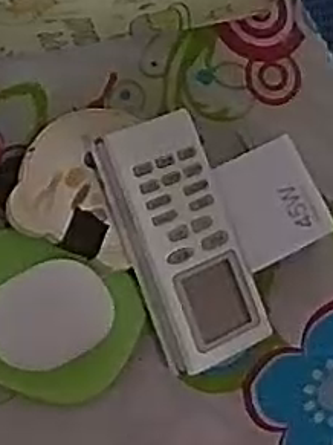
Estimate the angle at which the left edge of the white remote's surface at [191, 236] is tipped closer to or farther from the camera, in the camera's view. closer by 31 degrees
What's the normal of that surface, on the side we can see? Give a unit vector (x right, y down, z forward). x=0.49, y=-0.16, z=-0.86
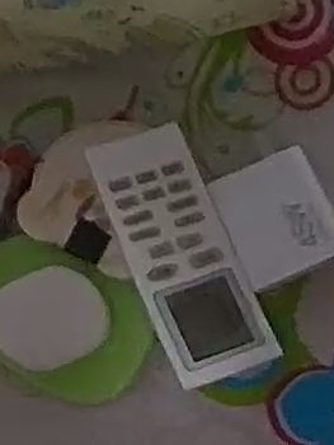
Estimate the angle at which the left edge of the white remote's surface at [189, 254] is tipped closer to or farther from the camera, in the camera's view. closer by 2 degrees
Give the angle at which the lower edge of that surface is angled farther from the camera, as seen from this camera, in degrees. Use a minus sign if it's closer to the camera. -2
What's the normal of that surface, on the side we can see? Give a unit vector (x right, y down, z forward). x=0.01, y=-0.08, z=-1.00
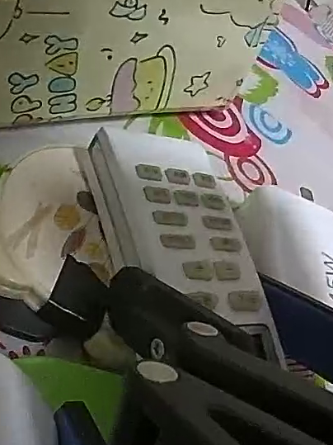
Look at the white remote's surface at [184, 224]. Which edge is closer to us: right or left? left
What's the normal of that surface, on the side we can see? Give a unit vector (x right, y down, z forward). x=0.49, y=-0.55, z=-0.68
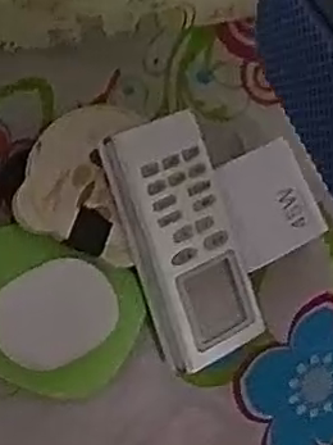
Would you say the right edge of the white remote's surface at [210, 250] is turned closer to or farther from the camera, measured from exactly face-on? farther
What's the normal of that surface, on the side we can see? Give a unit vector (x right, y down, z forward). x=0.56, y=-0.09, z=-0.82
